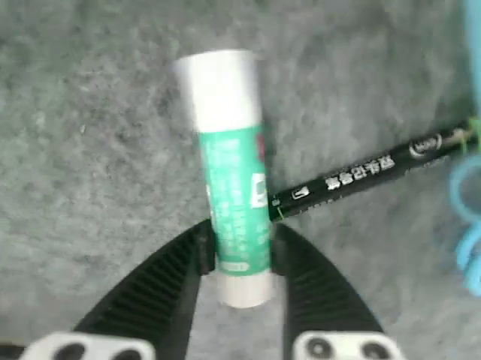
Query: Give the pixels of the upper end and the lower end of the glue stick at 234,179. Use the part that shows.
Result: 220,50 and 247,307
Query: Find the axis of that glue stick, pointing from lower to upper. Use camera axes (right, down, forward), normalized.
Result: [-0.09, -0.94, -0.33]
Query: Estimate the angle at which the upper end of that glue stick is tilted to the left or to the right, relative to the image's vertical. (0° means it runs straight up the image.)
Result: 6° left.
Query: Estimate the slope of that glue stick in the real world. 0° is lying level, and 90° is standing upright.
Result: 3°.
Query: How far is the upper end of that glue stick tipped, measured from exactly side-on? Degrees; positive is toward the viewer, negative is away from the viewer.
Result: 22
